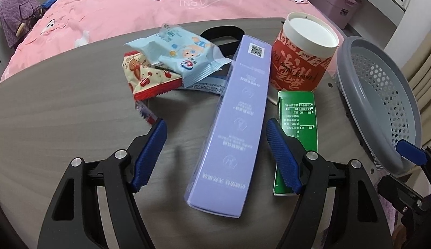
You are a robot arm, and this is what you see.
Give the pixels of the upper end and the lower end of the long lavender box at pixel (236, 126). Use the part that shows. (257, 37) and (209, 212)
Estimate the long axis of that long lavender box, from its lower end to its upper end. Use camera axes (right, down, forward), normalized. [0.30, -0.87, 0.39]
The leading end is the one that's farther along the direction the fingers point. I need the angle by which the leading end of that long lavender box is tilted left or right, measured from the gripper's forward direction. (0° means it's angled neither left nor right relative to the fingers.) 21 degrees right
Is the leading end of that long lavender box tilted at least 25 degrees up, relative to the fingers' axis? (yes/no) yes
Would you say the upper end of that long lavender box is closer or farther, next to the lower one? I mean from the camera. farther
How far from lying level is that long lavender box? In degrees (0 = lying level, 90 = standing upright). 0 degrees
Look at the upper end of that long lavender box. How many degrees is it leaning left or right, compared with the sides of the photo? 16 degrees right
